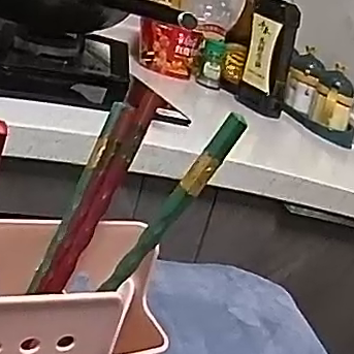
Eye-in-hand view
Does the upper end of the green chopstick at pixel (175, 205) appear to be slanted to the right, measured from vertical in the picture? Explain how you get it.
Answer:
Ends: upper (241, 116); lower (104, 293)
Result: yes
